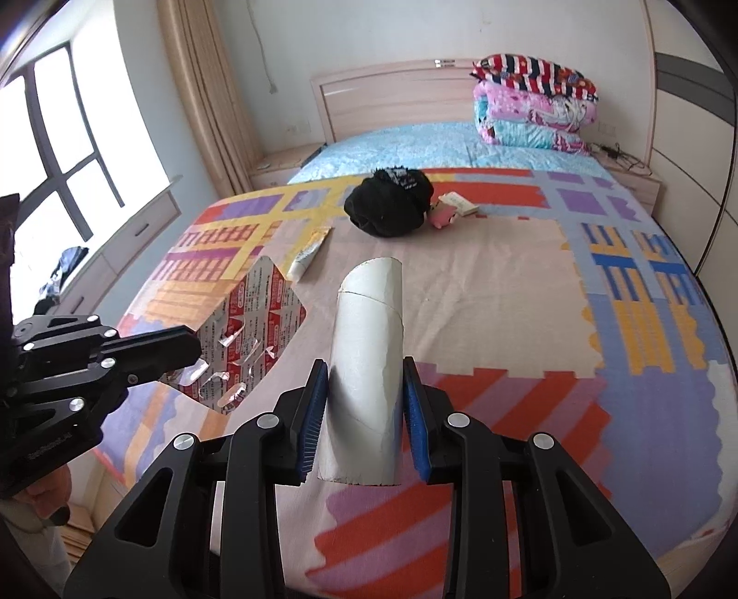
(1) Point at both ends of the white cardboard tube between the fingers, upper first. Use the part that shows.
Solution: (370, 256) and (359, 485)
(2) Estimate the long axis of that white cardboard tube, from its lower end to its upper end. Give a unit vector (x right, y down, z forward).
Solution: [0.04, -0.86, 0.51]
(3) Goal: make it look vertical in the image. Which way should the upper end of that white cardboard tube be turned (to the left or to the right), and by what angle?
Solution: turn it 3° to the left
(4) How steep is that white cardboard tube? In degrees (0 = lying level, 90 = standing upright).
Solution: 10°
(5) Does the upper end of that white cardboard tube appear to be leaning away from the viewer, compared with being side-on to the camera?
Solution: yes
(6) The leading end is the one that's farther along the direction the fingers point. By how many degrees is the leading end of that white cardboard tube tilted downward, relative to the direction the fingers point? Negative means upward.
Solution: -45
